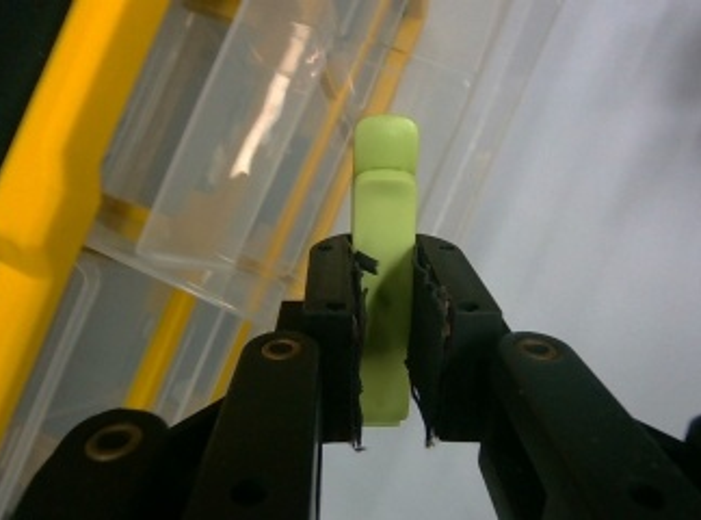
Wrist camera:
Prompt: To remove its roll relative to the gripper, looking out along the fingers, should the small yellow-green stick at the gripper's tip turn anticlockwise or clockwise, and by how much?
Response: Turn it clockwise by 1 deg.

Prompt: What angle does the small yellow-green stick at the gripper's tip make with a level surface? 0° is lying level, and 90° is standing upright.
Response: 20 deg.

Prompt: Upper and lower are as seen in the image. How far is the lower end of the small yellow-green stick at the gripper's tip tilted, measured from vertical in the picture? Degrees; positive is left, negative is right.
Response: 0

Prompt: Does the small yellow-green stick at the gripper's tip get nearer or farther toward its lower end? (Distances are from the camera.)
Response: Farther.

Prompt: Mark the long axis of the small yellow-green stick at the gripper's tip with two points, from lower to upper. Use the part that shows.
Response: (385, 426) and (387, 115)

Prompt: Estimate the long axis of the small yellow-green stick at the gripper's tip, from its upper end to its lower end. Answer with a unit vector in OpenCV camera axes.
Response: x=0.01, y=0.96, z=0.28

